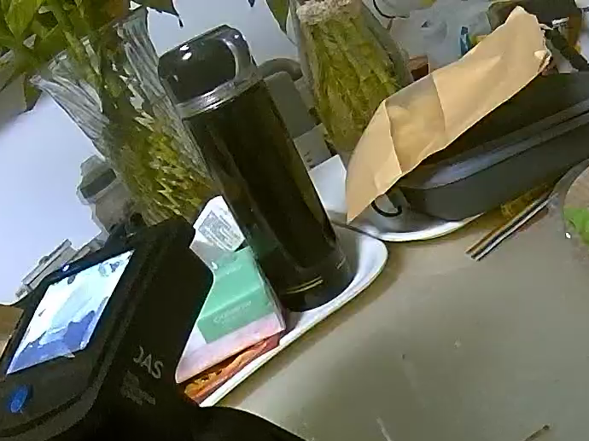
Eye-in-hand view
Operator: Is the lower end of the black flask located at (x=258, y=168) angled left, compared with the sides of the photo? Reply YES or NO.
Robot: NO
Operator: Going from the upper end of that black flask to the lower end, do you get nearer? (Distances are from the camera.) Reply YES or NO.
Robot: NO
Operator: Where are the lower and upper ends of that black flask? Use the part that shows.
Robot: (x=325, y=302) and (x=193, y=38)
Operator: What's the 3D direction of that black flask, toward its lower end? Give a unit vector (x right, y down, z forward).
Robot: (0.41, 0.84, 0.34)
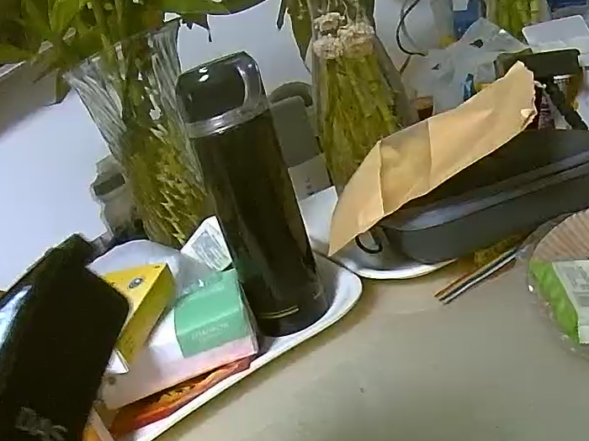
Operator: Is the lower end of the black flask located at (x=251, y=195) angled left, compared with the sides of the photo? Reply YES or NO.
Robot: NO
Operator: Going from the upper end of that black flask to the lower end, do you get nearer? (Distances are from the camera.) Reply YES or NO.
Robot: NO
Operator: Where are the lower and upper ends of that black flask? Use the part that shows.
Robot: (x=298, y=331) and (x=209, y=61)
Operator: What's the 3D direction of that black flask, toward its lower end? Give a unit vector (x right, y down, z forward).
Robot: (0.30, 0.90, 0.31)
